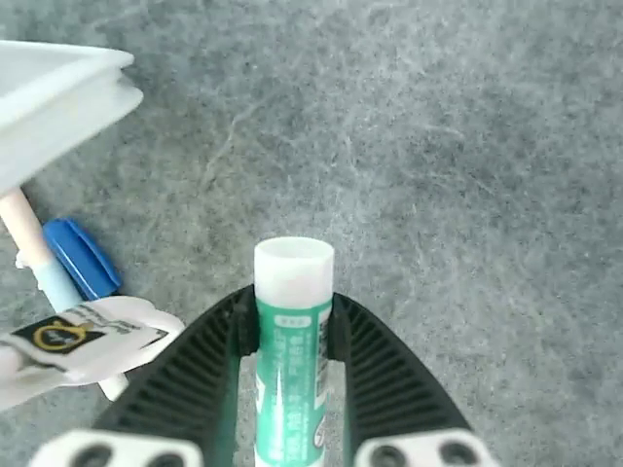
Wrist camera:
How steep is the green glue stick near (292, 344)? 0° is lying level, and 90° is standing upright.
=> 3°
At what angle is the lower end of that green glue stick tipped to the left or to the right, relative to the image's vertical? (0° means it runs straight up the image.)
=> 1° left
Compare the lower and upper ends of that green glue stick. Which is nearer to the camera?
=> Upper
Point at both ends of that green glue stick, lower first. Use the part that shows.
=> (290, 466) and (294, 237)
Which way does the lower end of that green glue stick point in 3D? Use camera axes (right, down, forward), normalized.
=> x=-0.02, y=0.98, z=0.19
